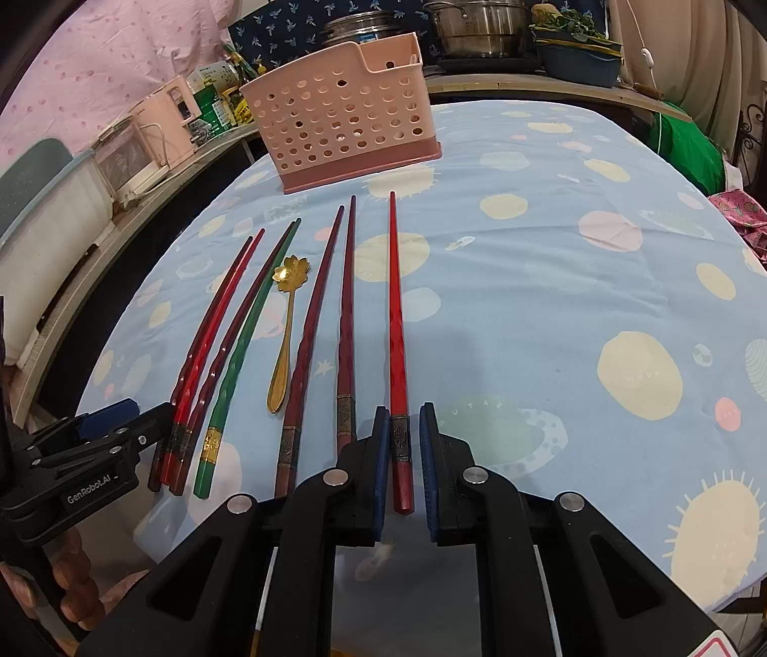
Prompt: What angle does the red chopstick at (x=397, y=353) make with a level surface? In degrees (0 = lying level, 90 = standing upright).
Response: 1 deg

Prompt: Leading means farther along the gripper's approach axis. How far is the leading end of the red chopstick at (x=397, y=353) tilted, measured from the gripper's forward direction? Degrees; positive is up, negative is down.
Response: 37

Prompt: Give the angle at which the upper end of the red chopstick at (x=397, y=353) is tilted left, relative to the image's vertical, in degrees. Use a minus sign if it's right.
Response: 2

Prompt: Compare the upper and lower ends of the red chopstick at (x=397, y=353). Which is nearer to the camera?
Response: Lower

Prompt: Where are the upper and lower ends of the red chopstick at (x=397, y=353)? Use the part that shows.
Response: (x=392, y=191) and (x=403, y=514)

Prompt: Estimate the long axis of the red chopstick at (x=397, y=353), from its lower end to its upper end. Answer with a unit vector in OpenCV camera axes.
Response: (0.00, -0.76, 0.65)

